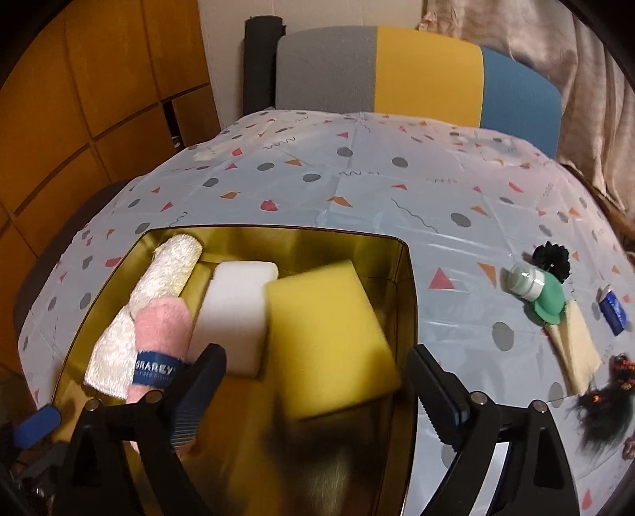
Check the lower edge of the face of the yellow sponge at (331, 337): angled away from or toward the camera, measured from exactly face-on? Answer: Toward the camera.
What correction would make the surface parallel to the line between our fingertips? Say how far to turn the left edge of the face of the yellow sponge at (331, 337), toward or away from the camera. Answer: Turn it 3° toward the camera.
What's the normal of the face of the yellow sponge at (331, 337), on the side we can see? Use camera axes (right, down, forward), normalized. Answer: x=-0.05, y=-0.67, z=-0.74
